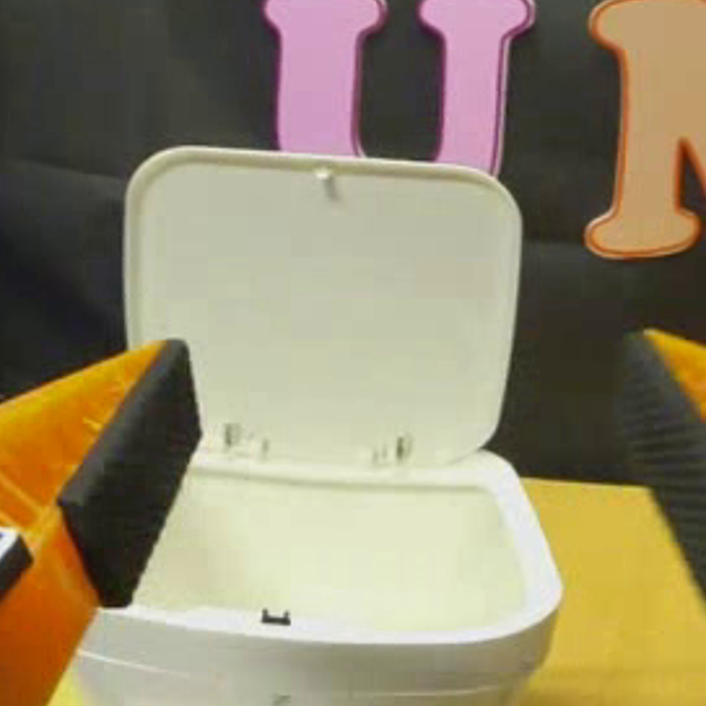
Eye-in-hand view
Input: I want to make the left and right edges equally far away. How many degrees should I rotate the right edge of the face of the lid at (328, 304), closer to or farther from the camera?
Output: turn it farther from the camera by 8 degrees
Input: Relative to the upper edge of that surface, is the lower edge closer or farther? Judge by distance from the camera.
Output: farther
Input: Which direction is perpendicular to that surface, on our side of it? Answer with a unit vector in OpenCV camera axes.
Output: x=-0.10, y=0.43, z=-0.90
